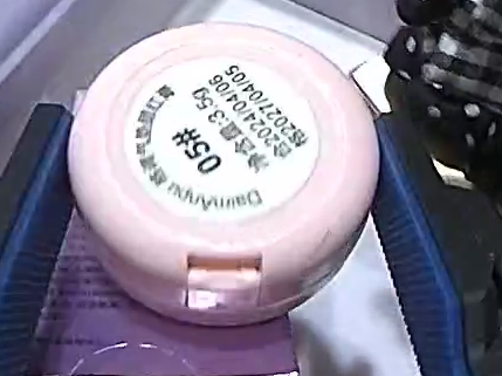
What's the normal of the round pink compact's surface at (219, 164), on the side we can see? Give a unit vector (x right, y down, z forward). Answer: (0.06, -0.39, -0.92)
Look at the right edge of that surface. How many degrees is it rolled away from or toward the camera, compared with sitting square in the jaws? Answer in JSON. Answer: {"direction": "none", "degrees": 0}
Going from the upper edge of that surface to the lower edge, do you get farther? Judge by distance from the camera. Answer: no
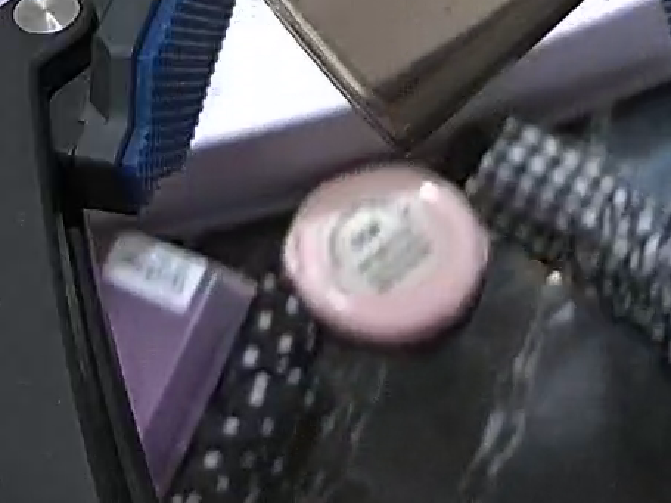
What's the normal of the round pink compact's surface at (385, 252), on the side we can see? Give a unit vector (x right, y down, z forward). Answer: (-0.16, -0.15, -0.98)
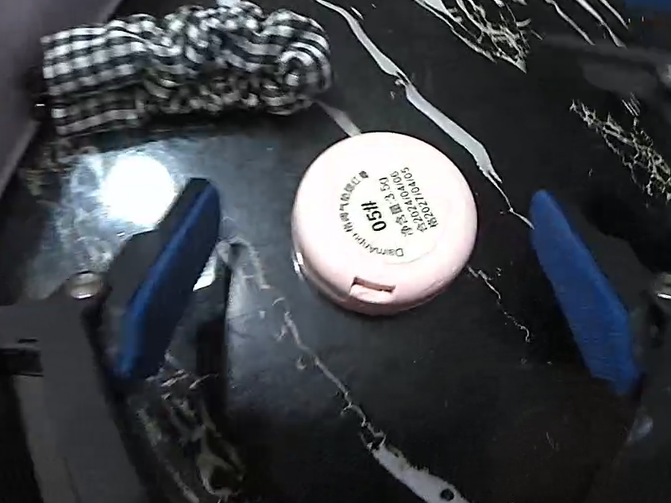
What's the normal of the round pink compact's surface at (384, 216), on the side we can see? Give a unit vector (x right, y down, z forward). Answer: (0.08, -0.26, -0.96)
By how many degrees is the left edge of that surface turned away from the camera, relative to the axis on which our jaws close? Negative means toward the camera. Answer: -7
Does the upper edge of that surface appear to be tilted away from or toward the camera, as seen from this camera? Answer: away
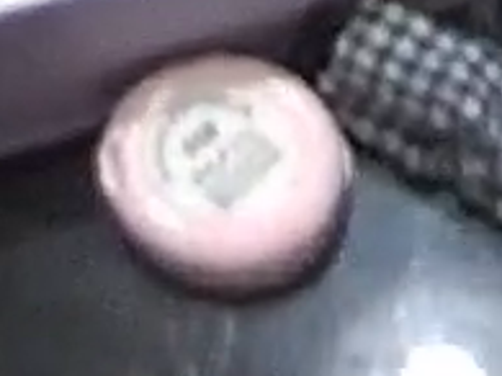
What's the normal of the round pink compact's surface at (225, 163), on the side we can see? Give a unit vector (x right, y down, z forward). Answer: (-0.07, -0.29, -0.95)
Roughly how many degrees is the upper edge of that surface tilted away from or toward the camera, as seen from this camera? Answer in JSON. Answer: {"direction": "away", "degrees": 18}
